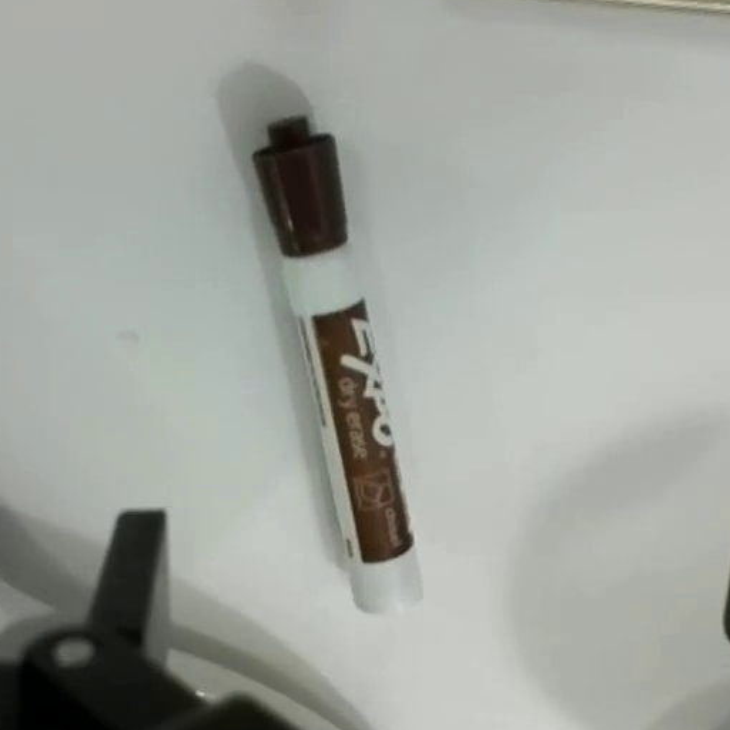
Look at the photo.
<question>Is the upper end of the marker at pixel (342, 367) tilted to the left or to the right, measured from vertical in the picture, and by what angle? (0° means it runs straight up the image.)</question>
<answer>to the left by 12°</answer>
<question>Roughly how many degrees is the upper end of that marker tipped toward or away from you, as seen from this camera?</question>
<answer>toward me by 19°</answer>
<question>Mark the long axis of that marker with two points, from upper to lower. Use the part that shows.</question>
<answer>(287, 118) and (396, 610)</answer>
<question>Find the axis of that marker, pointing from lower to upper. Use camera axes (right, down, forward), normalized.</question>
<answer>x=-0.20, y=-0.93, z=-0.30</answer>
